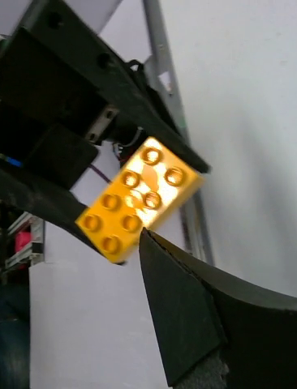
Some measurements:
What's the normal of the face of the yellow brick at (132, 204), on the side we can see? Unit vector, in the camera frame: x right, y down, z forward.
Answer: x=-0.32, y=-0.10, z=-0.94
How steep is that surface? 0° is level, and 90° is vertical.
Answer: 33°
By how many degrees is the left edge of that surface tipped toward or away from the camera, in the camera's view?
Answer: 21° away from the camera
